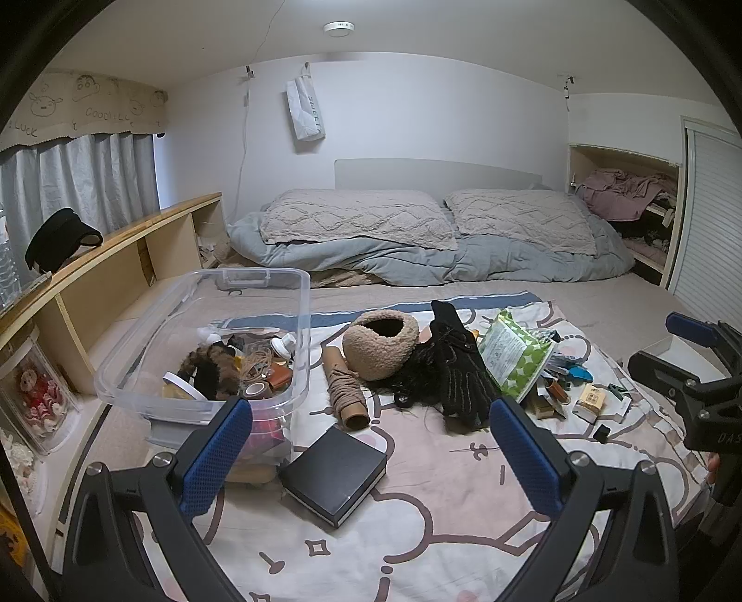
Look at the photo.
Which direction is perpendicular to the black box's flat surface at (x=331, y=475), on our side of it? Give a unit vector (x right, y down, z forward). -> (-0.02, -0.90, -0.43)
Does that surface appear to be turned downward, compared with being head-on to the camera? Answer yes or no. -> no
